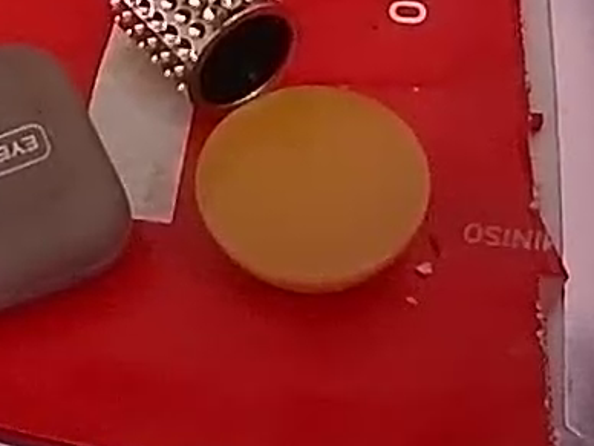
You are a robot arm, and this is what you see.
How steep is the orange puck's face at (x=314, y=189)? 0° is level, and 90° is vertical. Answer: 3°
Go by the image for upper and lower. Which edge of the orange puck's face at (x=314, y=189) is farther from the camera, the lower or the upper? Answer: Upper
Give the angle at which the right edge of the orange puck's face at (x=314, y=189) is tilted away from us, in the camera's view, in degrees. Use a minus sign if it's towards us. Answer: 0
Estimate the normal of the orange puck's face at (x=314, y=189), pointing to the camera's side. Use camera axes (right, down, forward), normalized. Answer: [-0.02, -0.39, -0.92]
